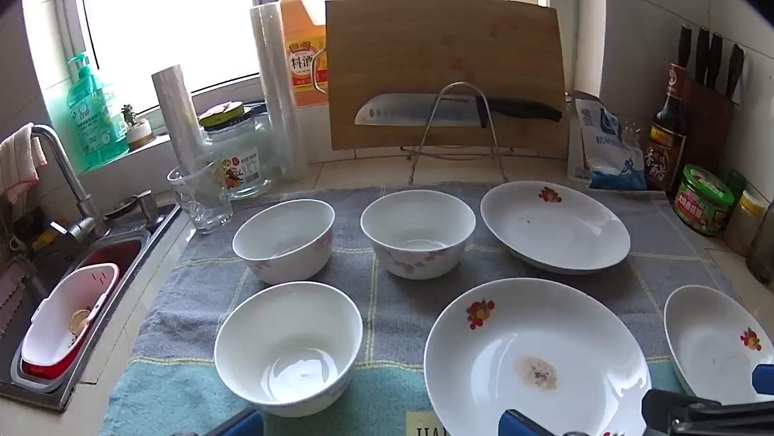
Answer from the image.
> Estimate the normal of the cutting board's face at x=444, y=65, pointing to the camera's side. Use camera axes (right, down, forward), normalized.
(-0.05, 0.18, -0.98)
